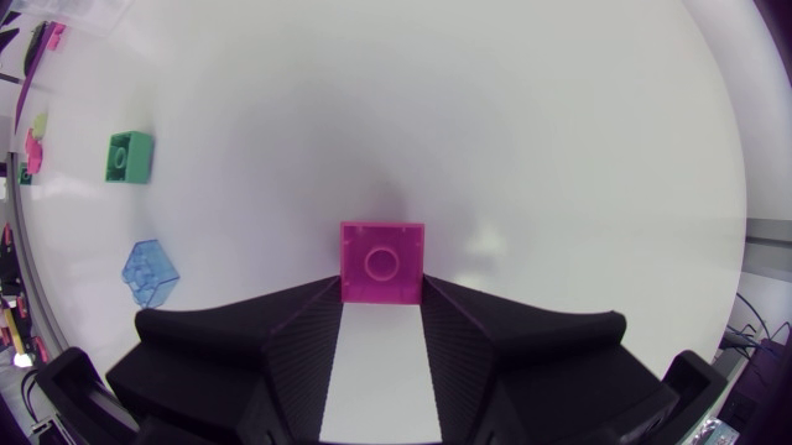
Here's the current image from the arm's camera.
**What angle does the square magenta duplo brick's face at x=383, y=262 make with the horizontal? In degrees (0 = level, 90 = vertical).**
5 degrees

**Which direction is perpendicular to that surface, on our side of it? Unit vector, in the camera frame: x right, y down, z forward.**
x=0.04, y=-0.02, z=-1.00

